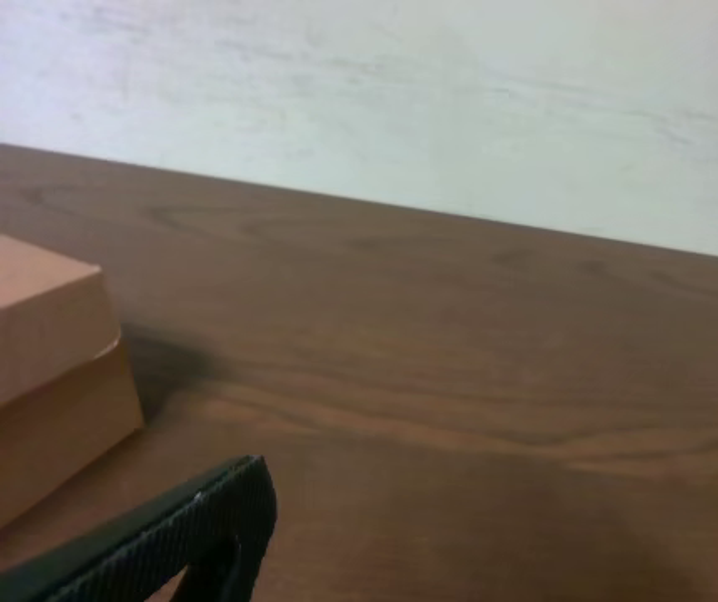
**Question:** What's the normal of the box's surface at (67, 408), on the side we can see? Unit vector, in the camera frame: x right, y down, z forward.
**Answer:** [0.85, 0.35, -0.40]

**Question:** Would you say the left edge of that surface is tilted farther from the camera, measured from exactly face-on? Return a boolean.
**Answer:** False

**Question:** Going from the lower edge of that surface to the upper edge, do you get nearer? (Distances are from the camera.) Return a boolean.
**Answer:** True

